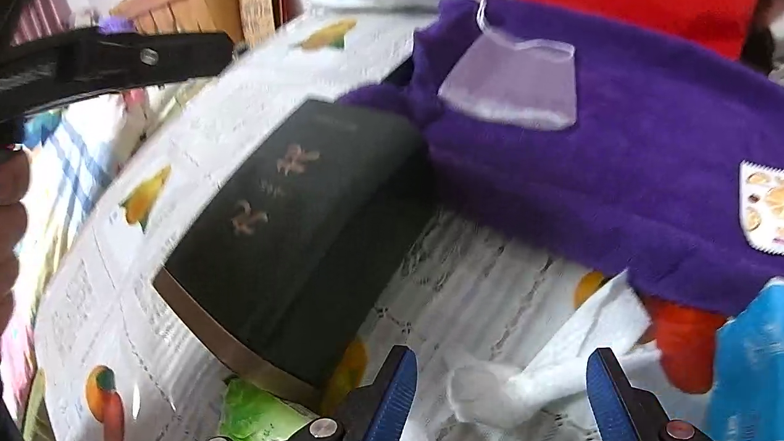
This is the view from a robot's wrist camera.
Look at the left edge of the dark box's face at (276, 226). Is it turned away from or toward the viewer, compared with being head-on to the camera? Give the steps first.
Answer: Normal (right, down, forward): x=-0.22, y=-0.57, z=-0.79
Result: Away from the viewer.
